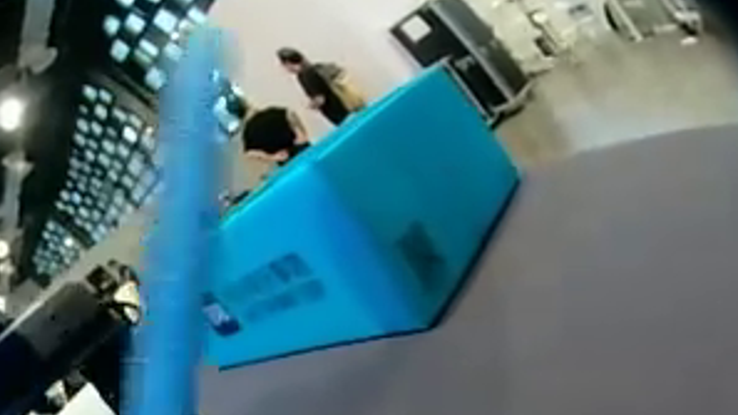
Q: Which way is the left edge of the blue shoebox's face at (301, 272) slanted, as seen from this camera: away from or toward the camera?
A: away
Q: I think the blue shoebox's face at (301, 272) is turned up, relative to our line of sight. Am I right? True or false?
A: false
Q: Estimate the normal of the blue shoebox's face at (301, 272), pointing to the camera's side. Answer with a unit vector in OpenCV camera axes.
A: [-0.46, 0.47, -0.75]
